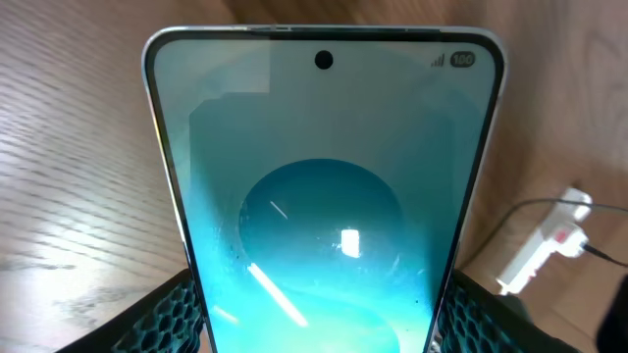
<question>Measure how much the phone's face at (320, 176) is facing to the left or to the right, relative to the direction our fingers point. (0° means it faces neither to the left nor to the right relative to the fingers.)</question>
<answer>left by 2°</answer>
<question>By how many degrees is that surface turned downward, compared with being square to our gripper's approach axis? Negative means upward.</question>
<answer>1</answer>
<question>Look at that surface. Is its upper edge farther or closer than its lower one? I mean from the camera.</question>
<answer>closer</answer>
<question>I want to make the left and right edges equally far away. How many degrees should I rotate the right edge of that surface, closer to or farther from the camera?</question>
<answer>turn it farther from the camera by 2°</answer>
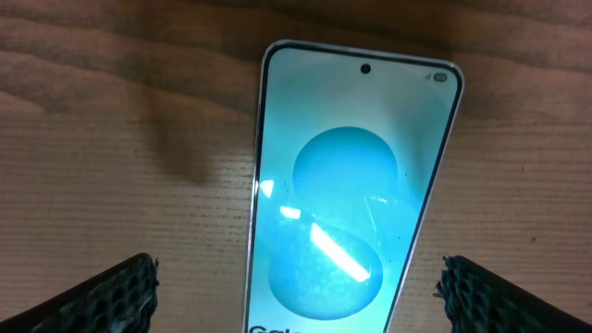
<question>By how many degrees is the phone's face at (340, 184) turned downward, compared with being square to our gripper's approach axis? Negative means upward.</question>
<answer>-6</answer>
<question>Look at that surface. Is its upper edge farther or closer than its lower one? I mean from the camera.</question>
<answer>closer</answer>
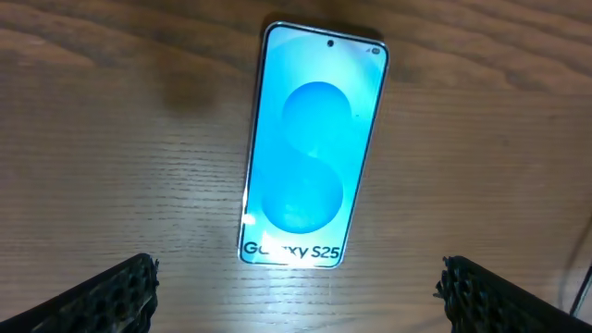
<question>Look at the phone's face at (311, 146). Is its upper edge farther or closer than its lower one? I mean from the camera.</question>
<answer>closer</answer>
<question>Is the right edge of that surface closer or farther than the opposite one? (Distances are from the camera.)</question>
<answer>farther</answer>
